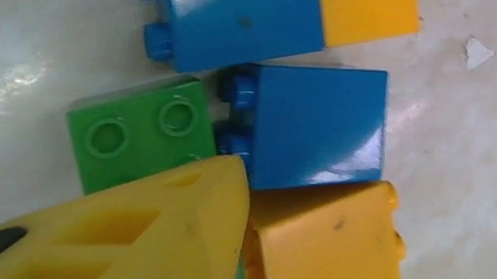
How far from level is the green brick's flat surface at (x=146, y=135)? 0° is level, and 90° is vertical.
2°
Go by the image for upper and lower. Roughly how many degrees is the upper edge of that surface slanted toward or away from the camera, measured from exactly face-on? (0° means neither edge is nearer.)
toward the camera by 9°
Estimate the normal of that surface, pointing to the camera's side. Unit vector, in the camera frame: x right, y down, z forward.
x=0.24, y=0.17, z=-0.95
